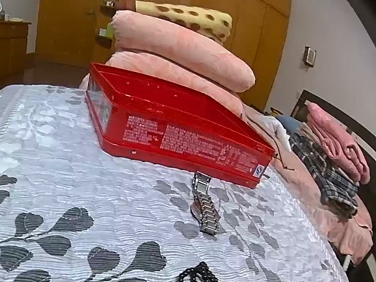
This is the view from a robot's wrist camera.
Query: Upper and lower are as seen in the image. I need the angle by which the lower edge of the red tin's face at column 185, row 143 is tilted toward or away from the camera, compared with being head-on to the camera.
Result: 29° away from the camera
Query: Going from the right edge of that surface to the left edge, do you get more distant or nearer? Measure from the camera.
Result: Nearer
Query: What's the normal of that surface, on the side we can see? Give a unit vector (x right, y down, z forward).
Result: x=0.39, y=0.44, z=-0.81
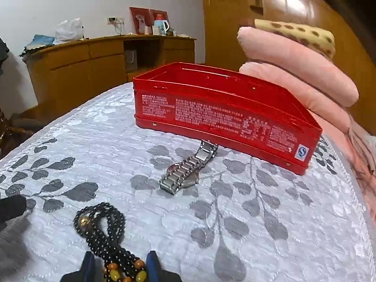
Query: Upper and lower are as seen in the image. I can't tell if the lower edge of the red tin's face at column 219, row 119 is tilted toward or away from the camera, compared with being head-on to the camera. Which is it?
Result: Away from the camera
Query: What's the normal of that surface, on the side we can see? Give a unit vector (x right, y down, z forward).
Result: x=-0.24, y=0.44, z=-0.86
